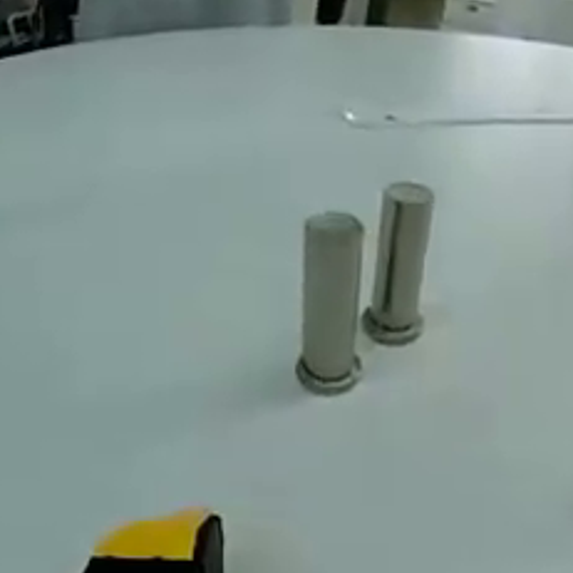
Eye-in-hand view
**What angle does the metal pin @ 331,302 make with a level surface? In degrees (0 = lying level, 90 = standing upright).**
89 degrees

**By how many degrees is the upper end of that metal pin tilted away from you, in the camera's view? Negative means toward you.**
-38

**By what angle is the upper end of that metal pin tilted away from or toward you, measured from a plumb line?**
away by 1 degree

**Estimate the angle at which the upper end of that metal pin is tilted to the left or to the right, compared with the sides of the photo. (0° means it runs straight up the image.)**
right by 2 degrees

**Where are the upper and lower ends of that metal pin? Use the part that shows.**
335,212 and 329,393

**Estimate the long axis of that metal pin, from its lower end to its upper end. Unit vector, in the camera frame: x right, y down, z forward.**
(-0.02, -0.82, -0.57)

